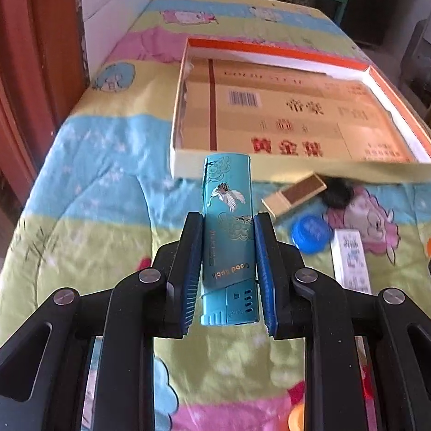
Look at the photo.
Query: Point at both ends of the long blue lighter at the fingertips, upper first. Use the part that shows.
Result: <223, 153> and <230, 325>
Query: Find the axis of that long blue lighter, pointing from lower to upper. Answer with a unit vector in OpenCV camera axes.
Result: x=-0.02, y=-0.94, z=0.35
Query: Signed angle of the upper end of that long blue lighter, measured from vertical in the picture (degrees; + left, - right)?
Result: 2
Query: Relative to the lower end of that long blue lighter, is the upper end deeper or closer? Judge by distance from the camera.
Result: Deeper.
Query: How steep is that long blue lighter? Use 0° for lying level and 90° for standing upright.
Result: 12 degrees.
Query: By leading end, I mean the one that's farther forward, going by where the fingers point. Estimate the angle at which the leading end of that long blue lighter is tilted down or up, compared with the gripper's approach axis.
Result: Up by 41 degrees.
